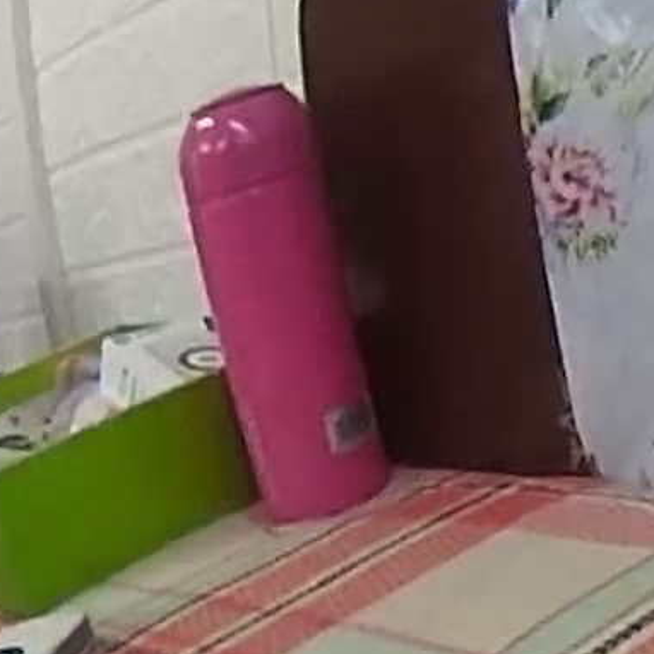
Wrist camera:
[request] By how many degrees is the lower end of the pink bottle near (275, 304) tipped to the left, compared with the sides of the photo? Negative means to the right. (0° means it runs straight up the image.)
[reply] -13
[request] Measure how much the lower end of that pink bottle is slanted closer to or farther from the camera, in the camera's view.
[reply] 8 degrees farther
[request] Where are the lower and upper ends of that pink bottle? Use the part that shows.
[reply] (332, 514) and (232, 93)
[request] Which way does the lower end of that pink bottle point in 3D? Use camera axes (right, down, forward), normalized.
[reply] (0.27, 0.95, 0.16)
